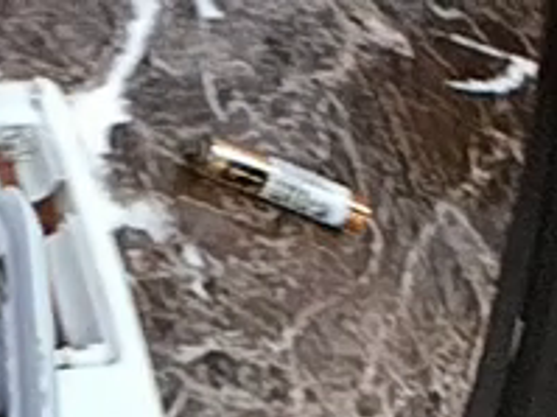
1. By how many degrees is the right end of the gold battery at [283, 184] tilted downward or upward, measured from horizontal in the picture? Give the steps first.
Ends: right [371, 220]; left [194, 150]
Result: 22° down
